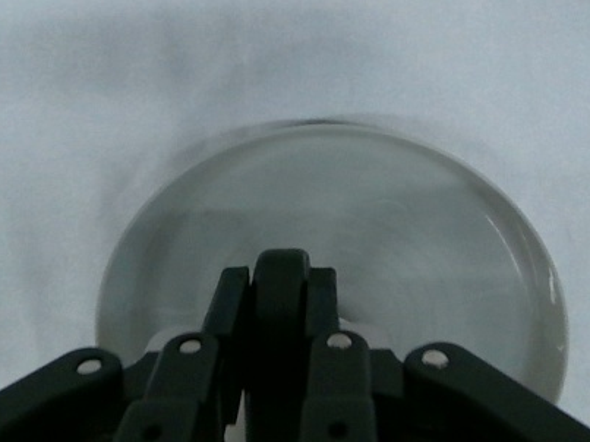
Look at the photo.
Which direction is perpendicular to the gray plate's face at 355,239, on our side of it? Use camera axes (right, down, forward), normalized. (-0.05, 0.36, -0.93)
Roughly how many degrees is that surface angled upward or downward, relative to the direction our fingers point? 2° down.
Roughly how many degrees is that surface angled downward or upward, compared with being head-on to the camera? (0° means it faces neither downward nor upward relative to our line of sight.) 23° down.
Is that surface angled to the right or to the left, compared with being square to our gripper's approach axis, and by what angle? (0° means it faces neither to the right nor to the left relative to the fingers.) 2° left.
